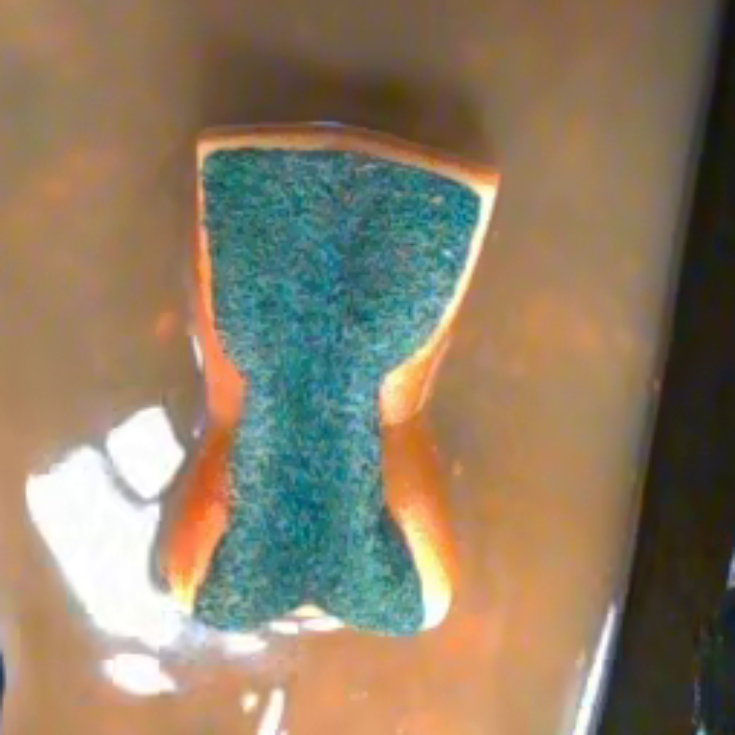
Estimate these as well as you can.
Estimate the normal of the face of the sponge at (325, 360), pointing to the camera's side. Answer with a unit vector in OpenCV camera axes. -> (0.04, 0.22, -0.97)
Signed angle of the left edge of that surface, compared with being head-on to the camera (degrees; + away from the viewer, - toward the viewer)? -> 0
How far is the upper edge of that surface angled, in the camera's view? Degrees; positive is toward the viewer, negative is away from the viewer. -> 12
